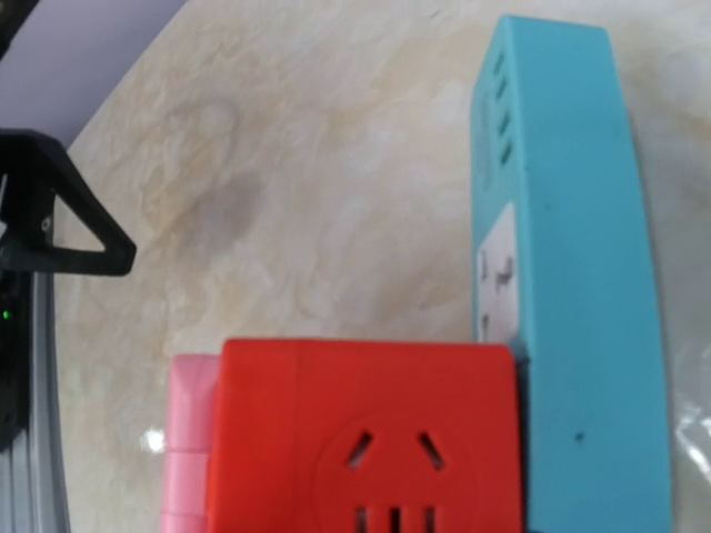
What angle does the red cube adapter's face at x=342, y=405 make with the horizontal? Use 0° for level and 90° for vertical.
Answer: 41 degrees
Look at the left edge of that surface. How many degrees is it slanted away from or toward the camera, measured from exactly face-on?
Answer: toward the camera by 2 degrees
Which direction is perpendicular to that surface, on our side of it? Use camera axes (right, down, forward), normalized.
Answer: (0.06, -0.33, -0.94)
